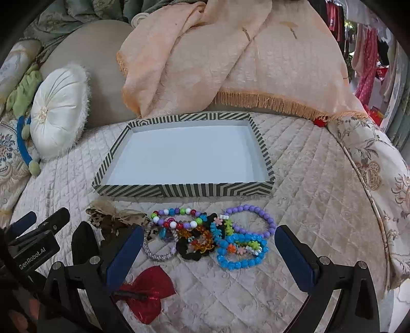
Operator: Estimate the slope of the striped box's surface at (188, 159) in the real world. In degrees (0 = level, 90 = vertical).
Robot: 2 degrees
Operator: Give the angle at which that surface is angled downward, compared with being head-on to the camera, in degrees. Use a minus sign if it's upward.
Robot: -47
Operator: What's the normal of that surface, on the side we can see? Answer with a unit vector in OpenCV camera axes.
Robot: [-0.06, -0.70, -0.71]
